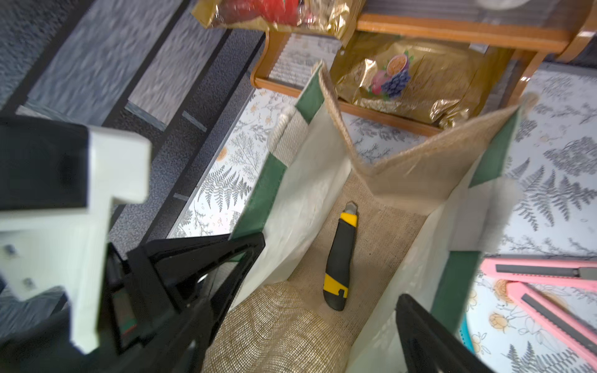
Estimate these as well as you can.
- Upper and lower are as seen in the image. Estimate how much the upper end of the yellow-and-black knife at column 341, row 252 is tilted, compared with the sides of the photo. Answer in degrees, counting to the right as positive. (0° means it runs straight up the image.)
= 11
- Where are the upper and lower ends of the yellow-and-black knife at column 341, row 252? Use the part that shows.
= column 351, row 201 and column 330, row 308
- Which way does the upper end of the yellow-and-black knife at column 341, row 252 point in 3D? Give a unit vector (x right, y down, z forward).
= (0.27, -0.92, 0.29)
